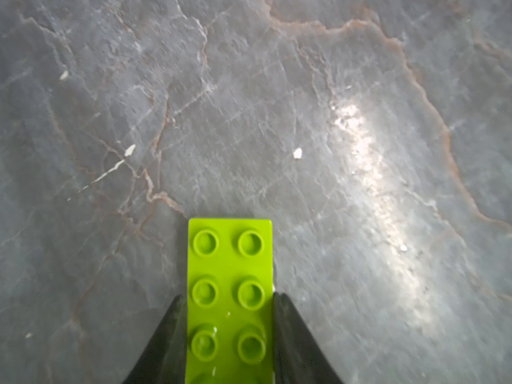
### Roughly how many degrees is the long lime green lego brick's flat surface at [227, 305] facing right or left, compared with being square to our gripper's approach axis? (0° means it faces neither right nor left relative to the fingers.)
left by 5°

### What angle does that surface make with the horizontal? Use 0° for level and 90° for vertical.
6°

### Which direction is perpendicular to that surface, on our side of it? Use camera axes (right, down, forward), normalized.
(0.04, -0.06, -1.00)

